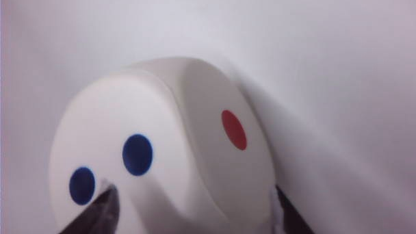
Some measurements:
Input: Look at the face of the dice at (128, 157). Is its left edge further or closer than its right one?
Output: further
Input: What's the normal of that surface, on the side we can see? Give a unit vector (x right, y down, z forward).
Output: x=-0.48, y=-0.07, z=-0.88
